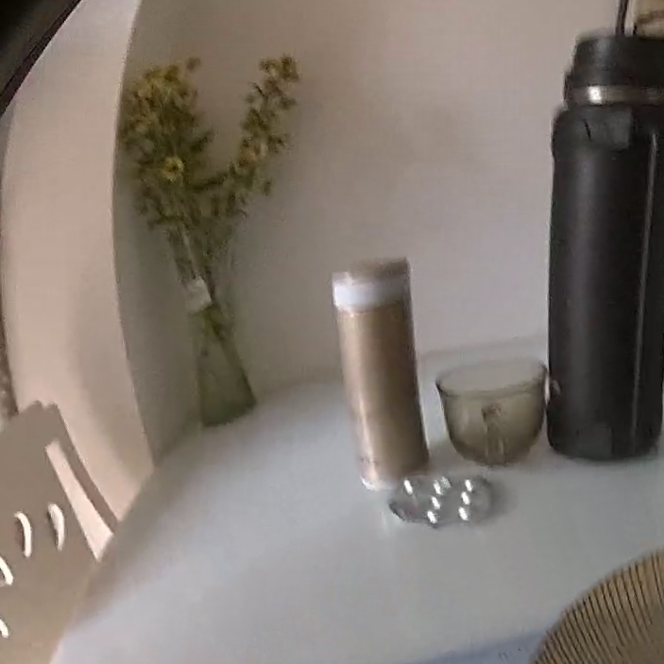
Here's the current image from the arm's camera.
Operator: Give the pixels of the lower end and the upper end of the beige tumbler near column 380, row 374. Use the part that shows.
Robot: column 399, row 486 and column 370, row 263
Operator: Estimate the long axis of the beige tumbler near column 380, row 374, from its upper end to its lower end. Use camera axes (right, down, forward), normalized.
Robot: x=0.18, y=0.96, z=0.19
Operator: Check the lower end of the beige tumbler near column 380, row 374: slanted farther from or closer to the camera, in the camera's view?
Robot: Farther from the camera.
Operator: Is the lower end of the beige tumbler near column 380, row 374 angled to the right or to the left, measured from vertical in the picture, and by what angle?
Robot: To the right by 7 degrees.
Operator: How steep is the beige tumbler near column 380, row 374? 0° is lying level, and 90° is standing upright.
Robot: 90 degrees.
